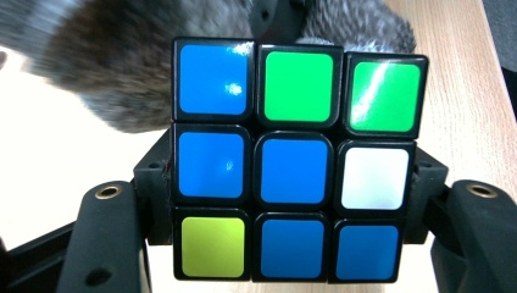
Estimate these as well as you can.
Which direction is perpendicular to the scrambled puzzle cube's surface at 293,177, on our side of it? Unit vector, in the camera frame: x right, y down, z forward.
[-0.02, 0.11, -0.99]

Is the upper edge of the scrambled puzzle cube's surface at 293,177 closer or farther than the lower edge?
closer

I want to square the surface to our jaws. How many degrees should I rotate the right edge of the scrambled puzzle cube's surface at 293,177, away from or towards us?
turn it 1° away from us

